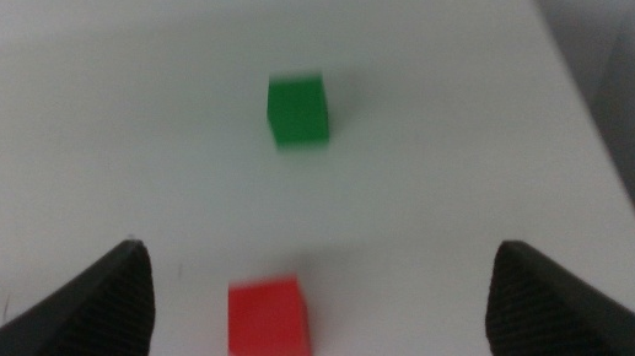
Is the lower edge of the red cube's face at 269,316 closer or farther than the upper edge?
closer

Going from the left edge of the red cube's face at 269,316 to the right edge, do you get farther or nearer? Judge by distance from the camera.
nearer

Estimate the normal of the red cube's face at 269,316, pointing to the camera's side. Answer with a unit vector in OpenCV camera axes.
(-0.09, -0.56, -0.82)

